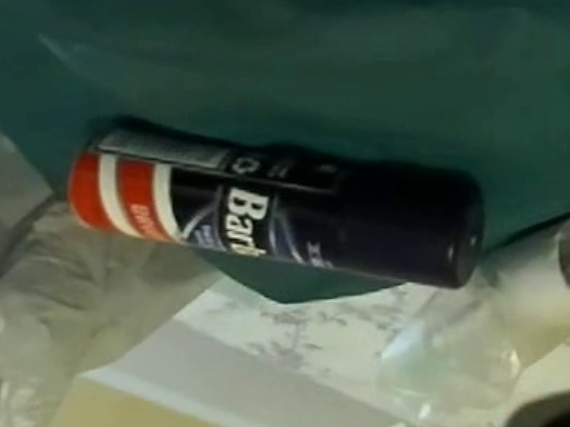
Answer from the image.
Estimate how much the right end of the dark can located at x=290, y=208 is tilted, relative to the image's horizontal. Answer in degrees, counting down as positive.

10

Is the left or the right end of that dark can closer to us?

The right end

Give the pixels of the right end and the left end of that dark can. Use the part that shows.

x=481, y=241 and x=71, y=169

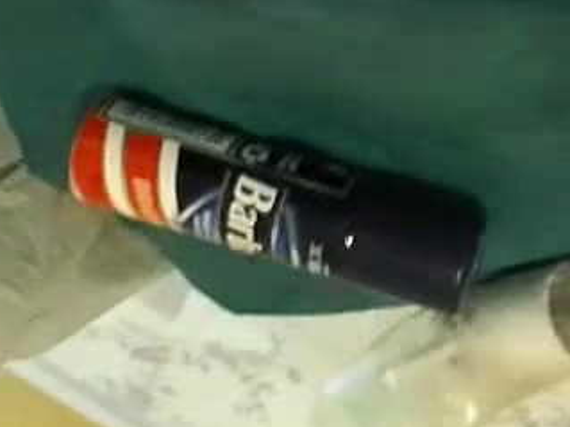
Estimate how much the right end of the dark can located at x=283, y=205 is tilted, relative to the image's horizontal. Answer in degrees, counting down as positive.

18

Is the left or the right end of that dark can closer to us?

The right end

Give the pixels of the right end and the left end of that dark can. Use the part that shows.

x=477, y=266 and x=74, y=139

